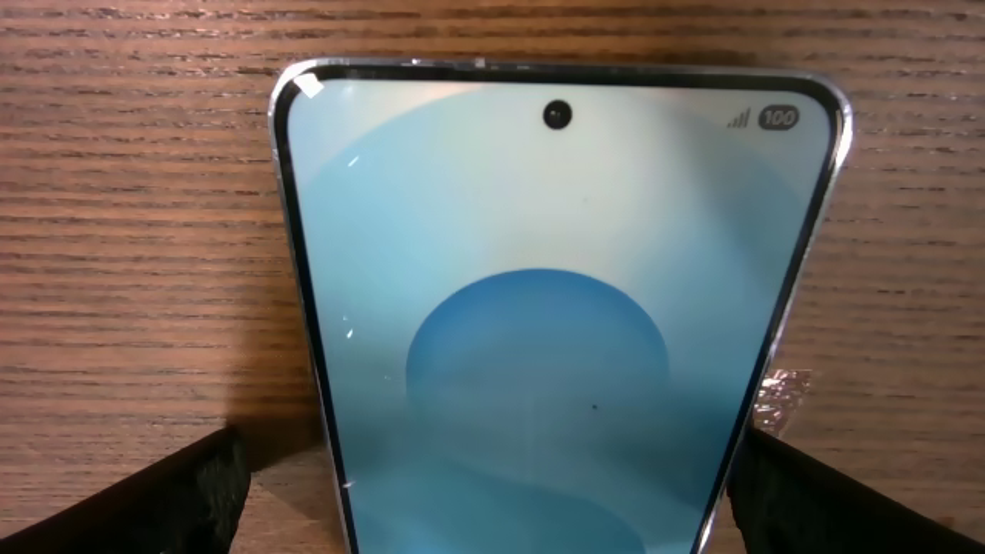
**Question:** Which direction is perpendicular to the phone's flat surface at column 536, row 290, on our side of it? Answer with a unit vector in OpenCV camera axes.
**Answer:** x=-0.01, y=0.46, z=-0.89

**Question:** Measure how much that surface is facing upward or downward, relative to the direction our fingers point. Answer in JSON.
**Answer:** {"direction": "down", "degrees": 1}

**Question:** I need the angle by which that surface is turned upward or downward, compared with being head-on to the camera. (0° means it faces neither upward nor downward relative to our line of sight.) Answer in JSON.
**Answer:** {"direction": "down", "degrees": 29}

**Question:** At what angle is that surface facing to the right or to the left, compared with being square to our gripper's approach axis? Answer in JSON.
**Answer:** {"direction": "none", "degrees": 0}

